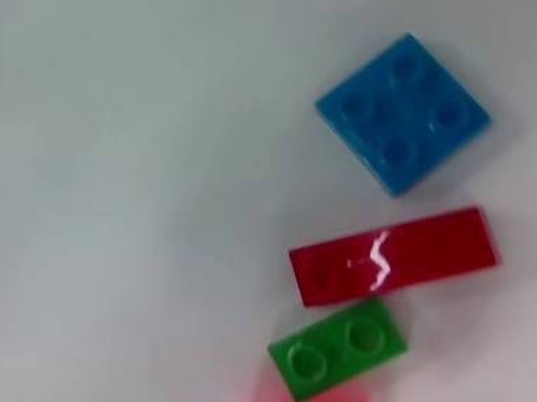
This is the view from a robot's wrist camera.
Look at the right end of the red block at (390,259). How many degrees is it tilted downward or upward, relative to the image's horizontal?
Up by 13 degrees

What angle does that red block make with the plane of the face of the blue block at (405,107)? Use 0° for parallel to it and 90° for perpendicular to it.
3 degrees

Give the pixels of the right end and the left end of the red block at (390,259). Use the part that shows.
(489,236) and (297,282)

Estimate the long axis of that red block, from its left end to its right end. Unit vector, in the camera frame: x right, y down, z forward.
[0.96, -0.27, -0.10]

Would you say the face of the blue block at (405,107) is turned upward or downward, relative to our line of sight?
Up

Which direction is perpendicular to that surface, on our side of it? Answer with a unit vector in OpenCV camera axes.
[-0.08, -0.10, -0.99]

